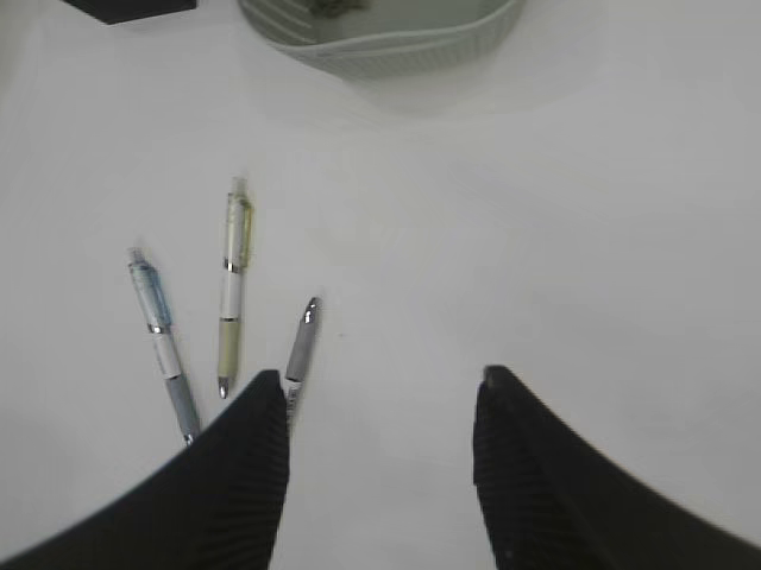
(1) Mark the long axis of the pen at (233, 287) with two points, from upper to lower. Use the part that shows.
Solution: (241, 178) and (224, 398)
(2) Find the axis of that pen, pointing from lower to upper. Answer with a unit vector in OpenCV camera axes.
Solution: x=0.08, y=-0.99, z=-0.06
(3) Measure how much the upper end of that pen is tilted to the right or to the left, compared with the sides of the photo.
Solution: to the right by 4 degrees
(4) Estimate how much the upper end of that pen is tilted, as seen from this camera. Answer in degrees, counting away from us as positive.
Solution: -5
